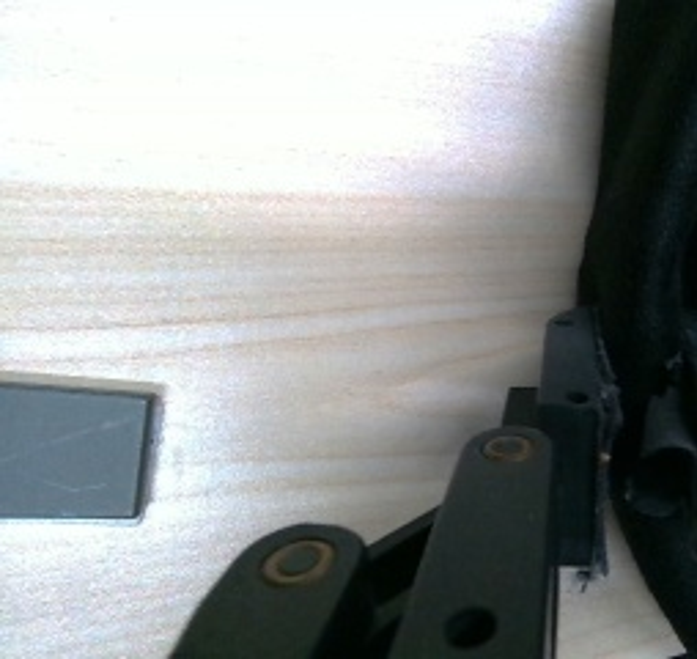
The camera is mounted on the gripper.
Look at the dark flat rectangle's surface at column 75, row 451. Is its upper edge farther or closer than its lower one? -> Closer.
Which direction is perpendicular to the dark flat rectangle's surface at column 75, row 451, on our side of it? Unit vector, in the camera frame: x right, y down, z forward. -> (-0.01, 0.12, -0.99)
